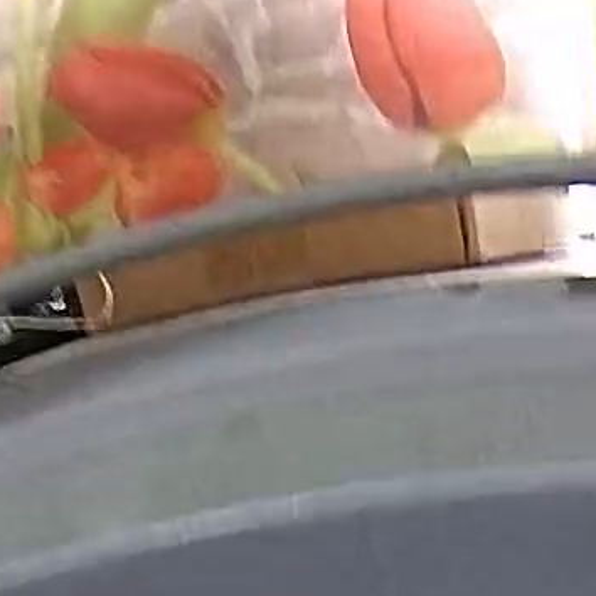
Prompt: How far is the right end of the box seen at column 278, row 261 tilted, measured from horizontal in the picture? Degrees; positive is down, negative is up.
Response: -11

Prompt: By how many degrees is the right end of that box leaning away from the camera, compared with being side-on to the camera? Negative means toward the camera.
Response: -22

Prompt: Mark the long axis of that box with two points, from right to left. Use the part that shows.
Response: column 472, row 232 and column 88, row 308

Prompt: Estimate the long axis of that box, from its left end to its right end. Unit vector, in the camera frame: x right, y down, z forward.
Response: x=0.92, y=-0.17, z=-0.35

